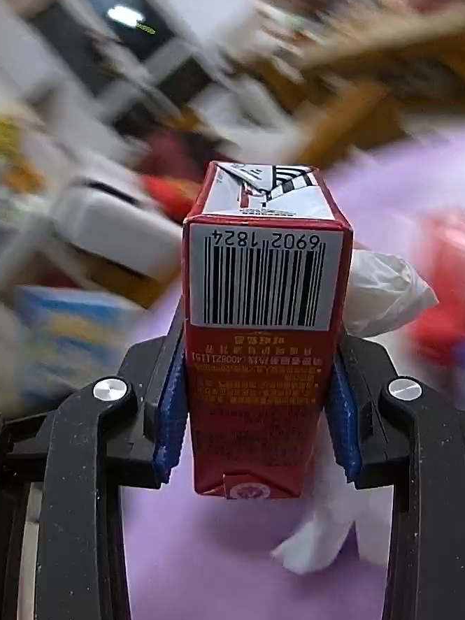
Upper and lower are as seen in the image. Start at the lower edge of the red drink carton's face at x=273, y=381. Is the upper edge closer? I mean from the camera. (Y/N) Y
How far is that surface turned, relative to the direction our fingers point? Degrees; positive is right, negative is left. 4
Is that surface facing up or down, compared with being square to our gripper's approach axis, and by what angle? Down by 3 degrees
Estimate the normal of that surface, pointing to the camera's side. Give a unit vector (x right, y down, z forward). (0.03, 0.53, -0.85)
